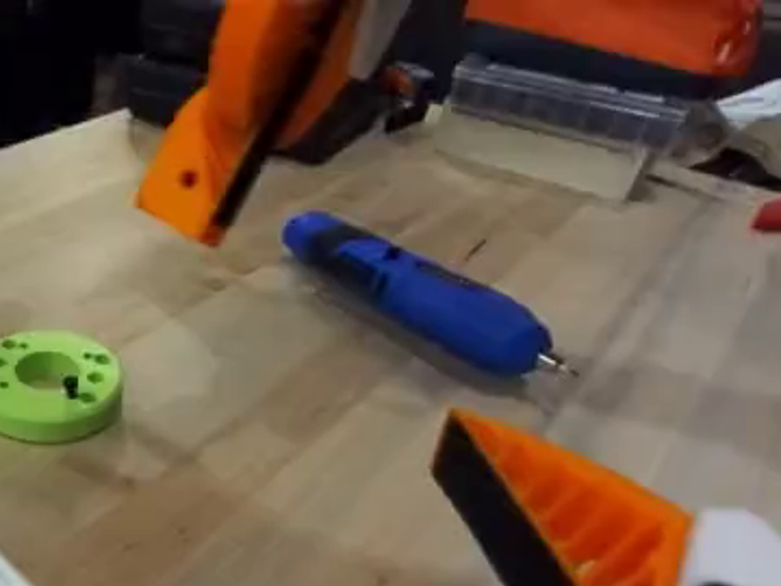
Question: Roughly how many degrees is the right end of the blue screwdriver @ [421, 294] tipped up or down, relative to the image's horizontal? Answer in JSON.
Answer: {"direction": "down", "degrees": 28}

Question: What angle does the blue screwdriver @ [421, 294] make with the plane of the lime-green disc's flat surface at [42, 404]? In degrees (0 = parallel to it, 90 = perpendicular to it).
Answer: 3 degrees

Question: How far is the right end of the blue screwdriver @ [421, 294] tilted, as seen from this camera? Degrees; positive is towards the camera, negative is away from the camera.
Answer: 30

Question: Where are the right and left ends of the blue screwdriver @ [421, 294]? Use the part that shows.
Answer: [570, 373] and [287, 223]

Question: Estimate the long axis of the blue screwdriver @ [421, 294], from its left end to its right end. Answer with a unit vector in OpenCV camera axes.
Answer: (0.74, 0.44, -0.51)

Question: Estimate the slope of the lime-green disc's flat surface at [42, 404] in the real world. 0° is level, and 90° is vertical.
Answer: 1 degree

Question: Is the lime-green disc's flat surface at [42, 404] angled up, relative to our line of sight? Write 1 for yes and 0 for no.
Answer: 1

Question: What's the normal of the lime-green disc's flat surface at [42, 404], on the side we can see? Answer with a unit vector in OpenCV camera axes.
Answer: (0.24, -0.84, -0.48)

